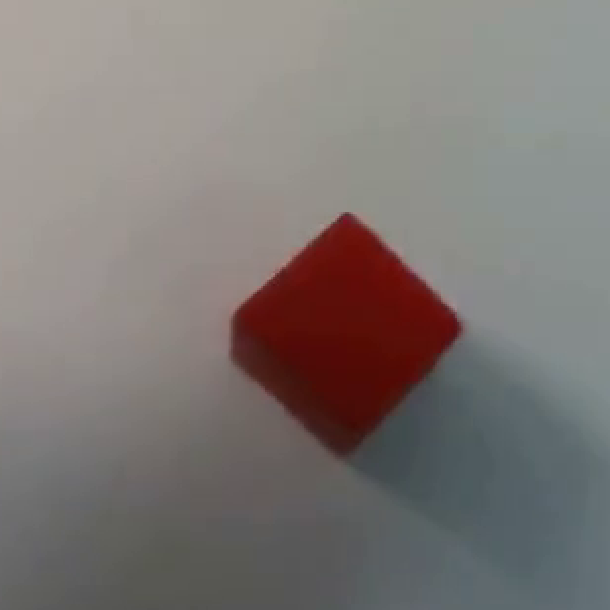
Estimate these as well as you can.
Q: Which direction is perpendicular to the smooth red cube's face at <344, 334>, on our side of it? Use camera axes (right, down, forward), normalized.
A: x=0.08, y=-0.31, z=-0.95
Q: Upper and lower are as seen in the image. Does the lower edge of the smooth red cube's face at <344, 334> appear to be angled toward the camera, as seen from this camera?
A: Yes.
